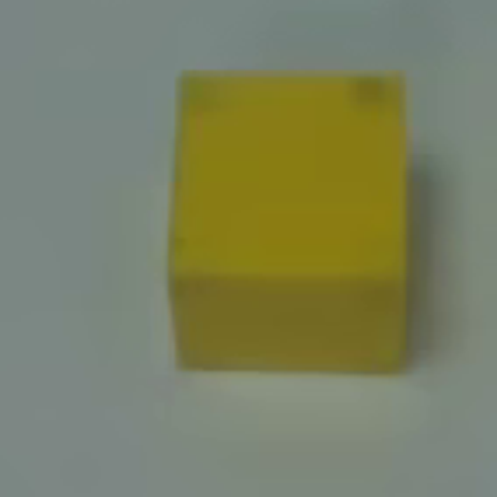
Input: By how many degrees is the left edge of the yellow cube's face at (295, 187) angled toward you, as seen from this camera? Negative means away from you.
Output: 0
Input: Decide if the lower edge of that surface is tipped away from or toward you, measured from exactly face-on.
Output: toward me
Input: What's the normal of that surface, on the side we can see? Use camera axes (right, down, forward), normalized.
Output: x=-0.03, y=-0.45, z=-0.89
